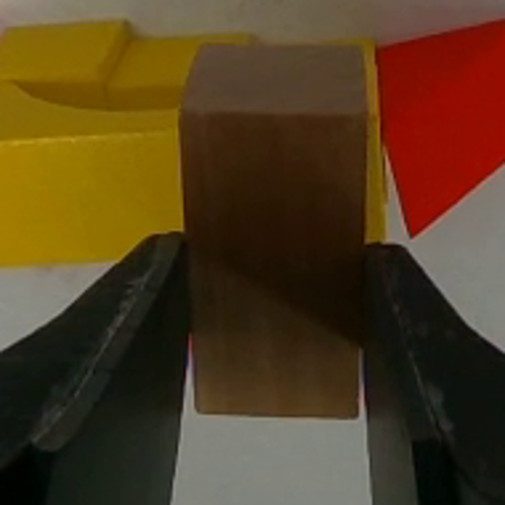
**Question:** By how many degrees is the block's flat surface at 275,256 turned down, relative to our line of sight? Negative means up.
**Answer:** 33

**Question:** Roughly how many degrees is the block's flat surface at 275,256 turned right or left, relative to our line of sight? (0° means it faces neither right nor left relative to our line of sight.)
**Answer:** Left by 5°.

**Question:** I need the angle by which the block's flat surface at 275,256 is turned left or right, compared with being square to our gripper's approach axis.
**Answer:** Left by 2°.

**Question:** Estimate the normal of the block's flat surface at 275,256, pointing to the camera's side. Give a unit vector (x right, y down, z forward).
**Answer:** [-0.09, 0.54, -0.84]

